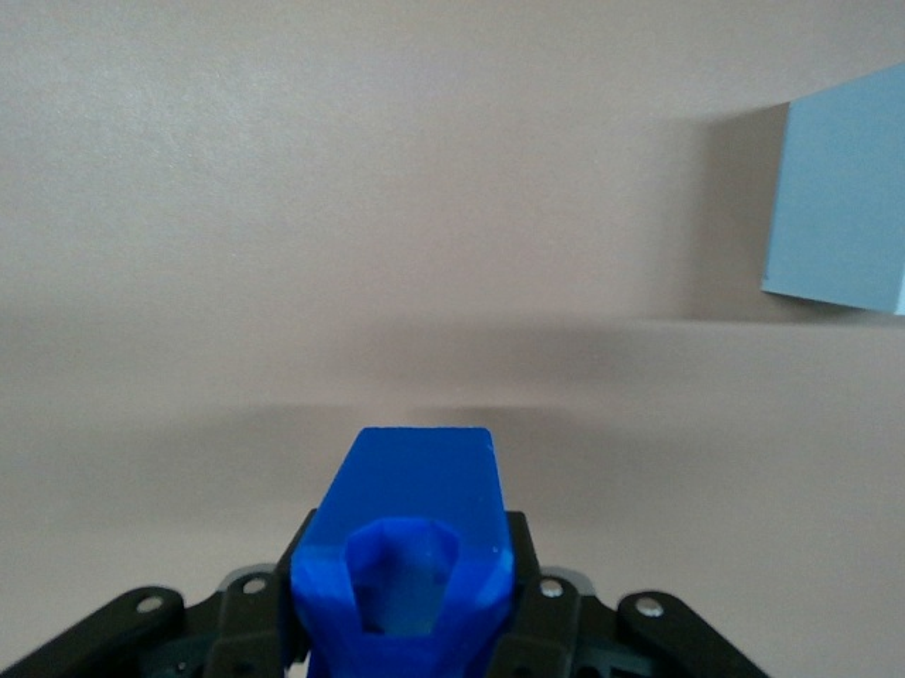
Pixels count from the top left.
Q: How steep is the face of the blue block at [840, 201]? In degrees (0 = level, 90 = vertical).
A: 88°.
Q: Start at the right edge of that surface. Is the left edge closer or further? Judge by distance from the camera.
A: Further.
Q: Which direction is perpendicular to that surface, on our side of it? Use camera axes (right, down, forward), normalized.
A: x=-1.00, y=-0.03, z=-0.04
